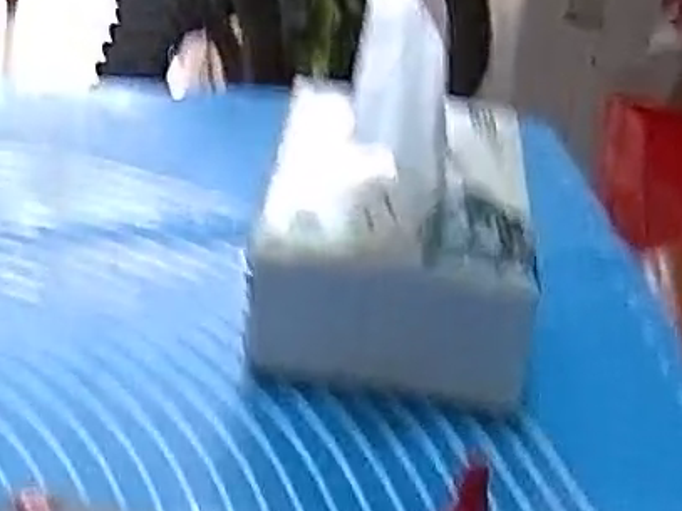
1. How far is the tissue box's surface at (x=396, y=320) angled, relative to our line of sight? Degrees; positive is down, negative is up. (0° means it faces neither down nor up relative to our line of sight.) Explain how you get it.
Normal (right, down, forward): [-0.09, 0.44, -0.90]
Result: 29
